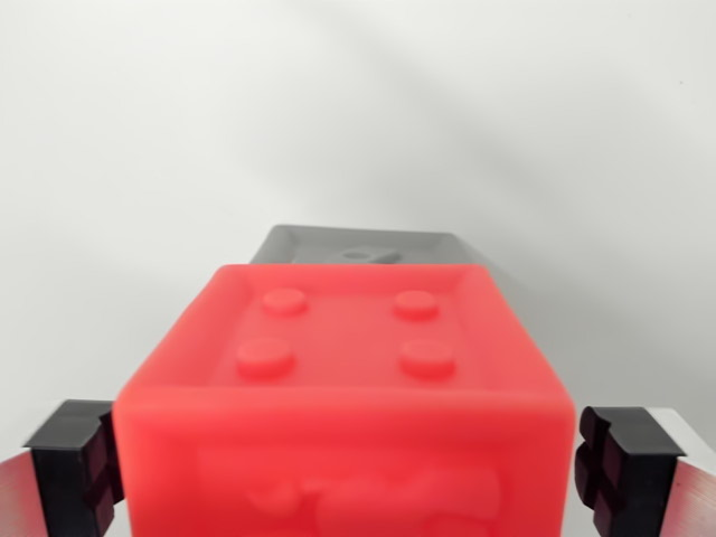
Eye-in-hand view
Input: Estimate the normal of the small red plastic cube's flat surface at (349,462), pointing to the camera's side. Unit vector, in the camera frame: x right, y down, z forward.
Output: (0.00, 0.28, -0.96)
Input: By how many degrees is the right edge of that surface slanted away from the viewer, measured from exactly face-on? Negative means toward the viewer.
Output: -1
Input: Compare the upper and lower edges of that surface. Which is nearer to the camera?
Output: Upper
